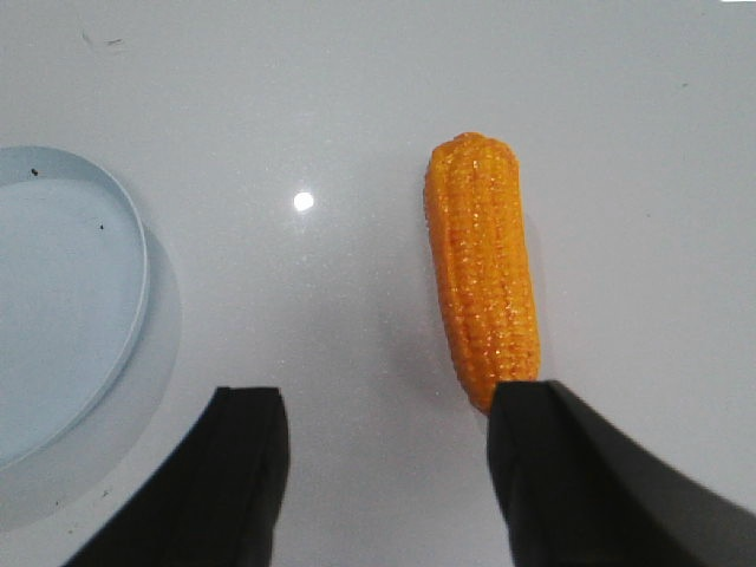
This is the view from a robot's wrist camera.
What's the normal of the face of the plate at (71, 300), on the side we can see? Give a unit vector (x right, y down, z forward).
x=-0.11, y=-0.37, z=-0.92
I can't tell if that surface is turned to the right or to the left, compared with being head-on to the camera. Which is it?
to the left
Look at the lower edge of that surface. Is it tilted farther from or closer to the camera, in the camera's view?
closer to the camera
